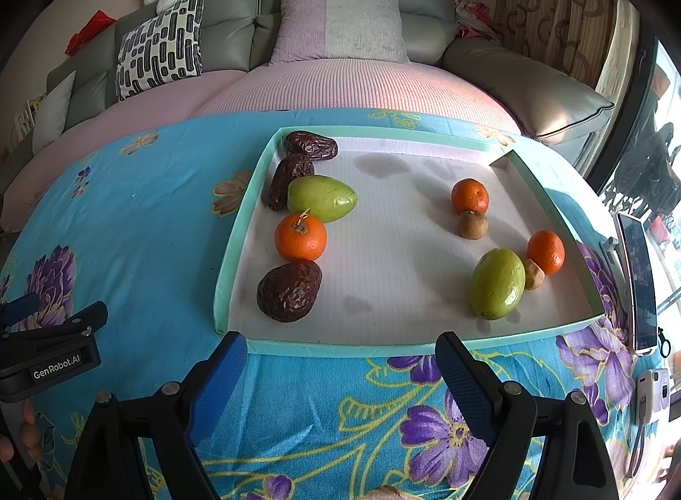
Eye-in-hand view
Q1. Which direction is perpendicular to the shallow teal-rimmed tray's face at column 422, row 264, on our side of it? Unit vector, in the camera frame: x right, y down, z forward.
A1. x=0.02, y=-0.61, z=-0.79

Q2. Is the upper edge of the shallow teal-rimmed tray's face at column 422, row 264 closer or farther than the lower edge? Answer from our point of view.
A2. farther

